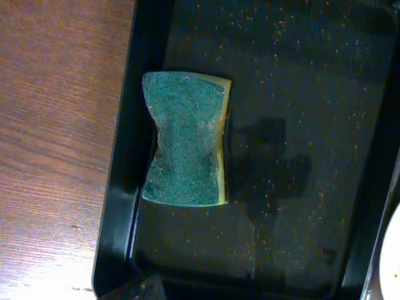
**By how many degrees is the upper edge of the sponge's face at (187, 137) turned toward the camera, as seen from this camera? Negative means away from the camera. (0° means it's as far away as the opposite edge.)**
5

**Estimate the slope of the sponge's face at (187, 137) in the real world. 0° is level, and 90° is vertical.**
6°

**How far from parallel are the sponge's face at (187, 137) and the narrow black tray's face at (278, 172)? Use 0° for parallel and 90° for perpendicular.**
6°

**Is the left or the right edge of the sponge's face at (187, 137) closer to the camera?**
right

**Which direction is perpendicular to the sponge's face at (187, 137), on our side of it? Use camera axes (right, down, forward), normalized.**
[-0.12, 0.12, -0.99]

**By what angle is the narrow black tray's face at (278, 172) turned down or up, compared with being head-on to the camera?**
7° down

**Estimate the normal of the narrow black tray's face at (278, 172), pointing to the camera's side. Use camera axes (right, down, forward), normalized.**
[-0.19, 0.05, -0.98]

